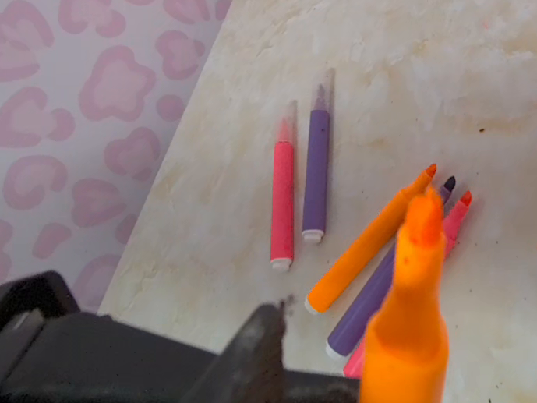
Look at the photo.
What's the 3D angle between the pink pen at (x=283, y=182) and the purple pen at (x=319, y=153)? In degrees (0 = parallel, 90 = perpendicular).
7 deg.
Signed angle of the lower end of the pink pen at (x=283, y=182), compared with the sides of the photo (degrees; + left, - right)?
2
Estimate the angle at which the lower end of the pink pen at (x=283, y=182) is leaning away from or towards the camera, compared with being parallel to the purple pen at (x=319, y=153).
Towards by 6 deg.
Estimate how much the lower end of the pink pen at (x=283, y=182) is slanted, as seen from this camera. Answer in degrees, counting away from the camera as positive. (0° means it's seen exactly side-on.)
-34
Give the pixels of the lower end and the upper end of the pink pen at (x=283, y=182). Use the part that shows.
(x=280, y=270) and (x=287, y=100)
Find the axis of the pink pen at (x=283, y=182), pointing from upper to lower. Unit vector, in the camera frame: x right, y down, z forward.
x=-0.02, y=0.85, z=-0.52
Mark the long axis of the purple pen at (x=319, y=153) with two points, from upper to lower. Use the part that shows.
(x=325, y=68) and (x=312, y=243)
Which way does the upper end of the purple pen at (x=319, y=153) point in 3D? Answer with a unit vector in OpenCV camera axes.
x=0.09, y=-0.90, z=0.43
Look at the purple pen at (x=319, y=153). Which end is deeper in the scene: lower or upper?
Upper.
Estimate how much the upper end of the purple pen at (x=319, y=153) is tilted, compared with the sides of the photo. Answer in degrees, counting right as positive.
4
